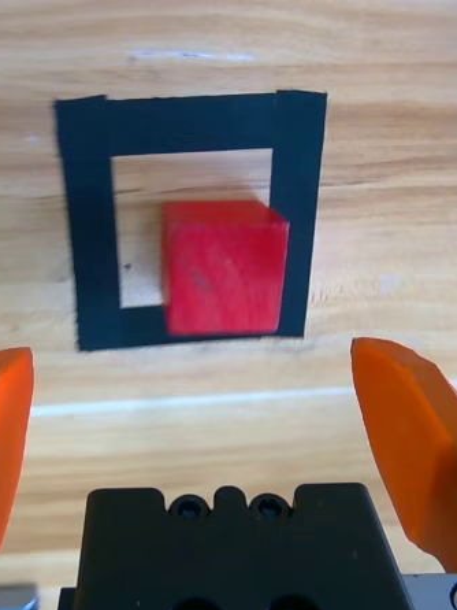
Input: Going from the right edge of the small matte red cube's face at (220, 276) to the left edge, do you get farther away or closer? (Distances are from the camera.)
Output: Closer
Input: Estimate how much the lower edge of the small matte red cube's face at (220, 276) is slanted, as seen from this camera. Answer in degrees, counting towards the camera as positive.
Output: -21
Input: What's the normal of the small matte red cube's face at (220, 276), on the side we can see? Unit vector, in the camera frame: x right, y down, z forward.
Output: [0.16, 0.41, -0.90]
